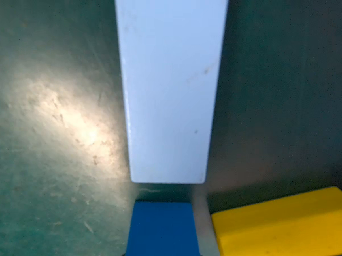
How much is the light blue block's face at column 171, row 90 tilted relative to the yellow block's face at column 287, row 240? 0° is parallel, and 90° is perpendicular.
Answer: 7 deg
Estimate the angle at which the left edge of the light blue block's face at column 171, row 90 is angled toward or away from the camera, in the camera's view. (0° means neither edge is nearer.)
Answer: 2 deg toward
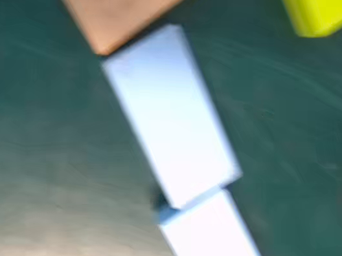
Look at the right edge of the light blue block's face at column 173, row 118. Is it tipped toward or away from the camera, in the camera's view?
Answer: away
